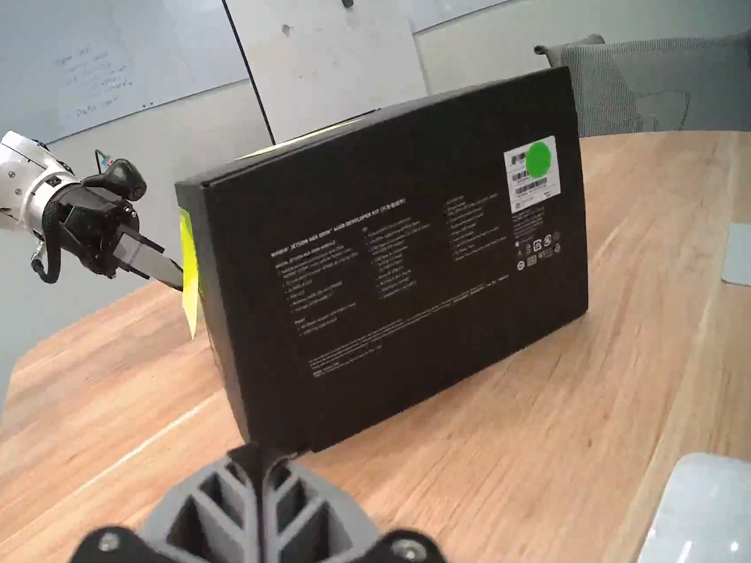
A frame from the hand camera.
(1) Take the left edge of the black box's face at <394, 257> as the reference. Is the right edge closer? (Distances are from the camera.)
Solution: No
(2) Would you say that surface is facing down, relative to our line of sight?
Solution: Yes
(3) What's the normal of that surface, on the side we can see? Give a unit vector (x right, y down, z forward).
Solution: x=0.50, y=0.22, z=-0.84
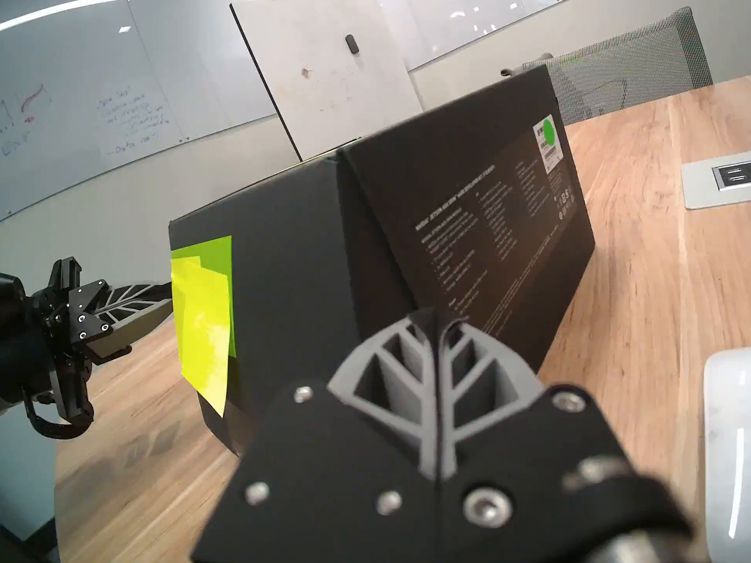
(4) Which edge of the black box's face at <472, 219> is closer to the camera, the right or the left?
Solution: Left
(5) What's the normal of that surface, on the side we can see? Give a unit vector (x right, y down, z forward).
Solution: x=0.65, y=0.00, z=-0.76
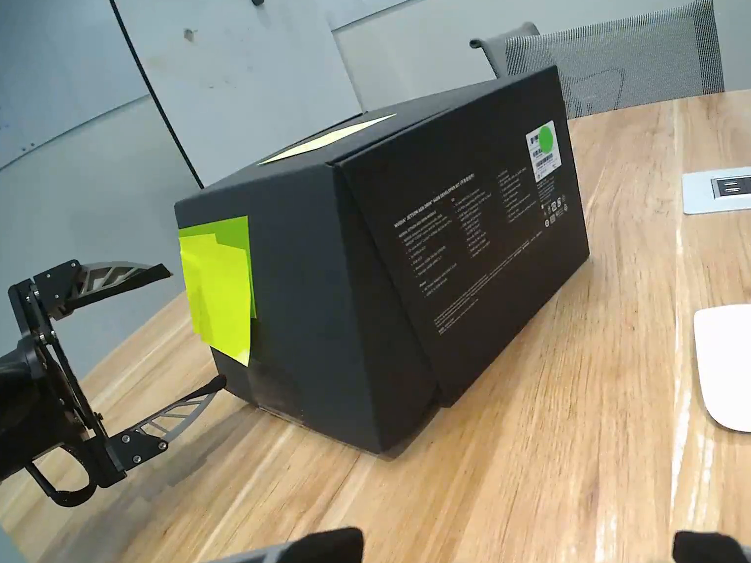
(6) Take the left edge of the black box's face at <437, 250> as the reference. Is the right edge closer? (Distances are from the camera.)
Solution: No
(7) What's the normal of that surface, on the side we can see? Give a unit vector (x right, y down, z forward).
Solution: x=0.61, y=0.04, z=-0.79
